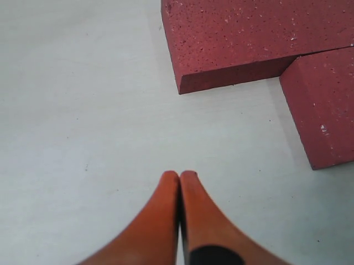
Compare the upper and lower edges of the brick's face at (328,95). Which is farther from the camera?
the upper edge
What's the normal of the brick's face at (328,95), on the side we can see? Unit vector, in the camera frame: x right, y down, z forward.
(0.02, -0.30, -0.95)
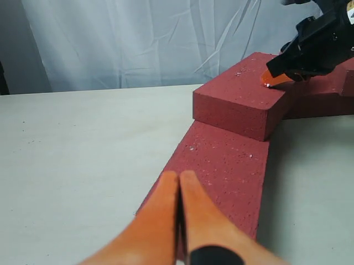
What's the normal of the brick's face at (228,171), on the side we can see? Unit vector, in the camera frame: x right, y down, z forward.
(0.01, -0.84, -0.54)
